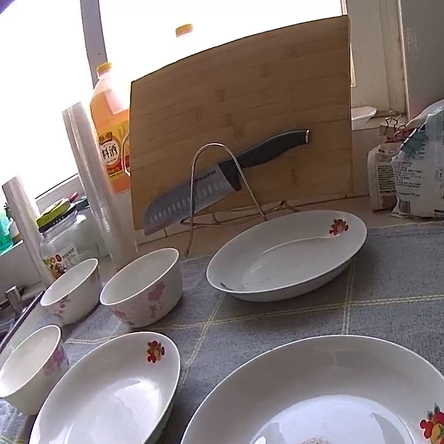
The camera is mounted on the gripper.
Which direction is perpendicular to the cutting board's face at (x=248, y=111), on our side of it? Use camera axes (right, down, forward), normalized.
(-0.51, 0.06, -0.86)
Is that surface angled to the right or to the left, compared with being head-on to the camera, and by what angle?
left by 28 deg
